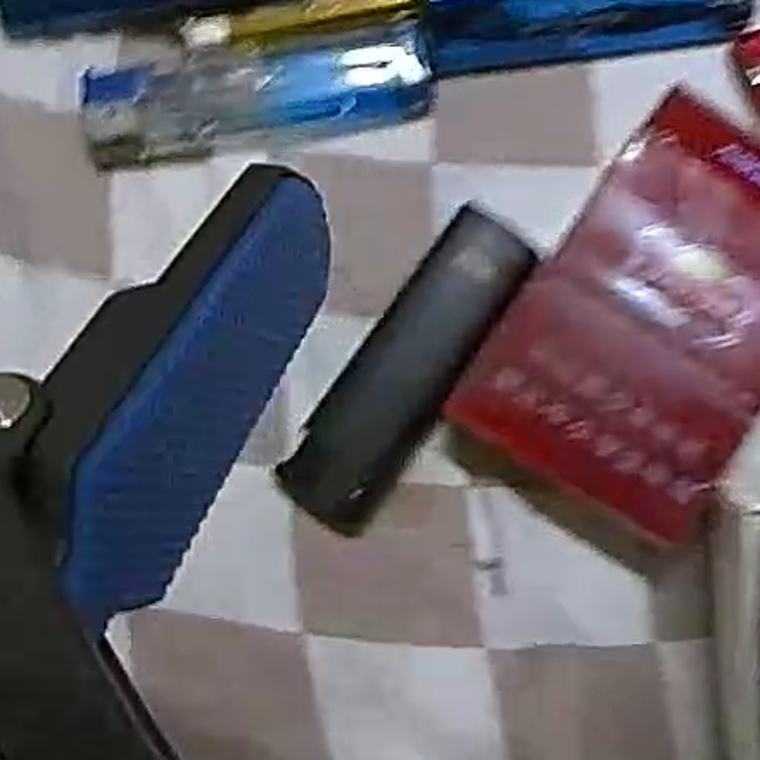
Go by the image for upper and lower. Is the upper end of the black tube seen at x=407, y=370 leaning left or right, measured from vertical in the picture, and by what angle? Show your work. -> Ends: upper x=505, y=221; lower x=311, y=518
Result: Right by 33 degrees.
